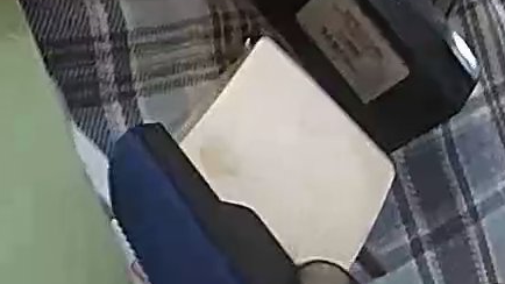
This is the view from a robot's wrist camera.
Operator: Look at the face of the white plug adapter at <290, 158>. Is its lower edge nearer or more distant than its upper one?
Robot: nearer
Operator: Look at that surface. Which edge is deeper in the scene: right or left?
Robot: right
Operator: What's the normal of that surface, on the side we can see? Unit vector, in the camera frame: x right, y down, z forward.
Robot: [0.52, -0.33, -0.79]
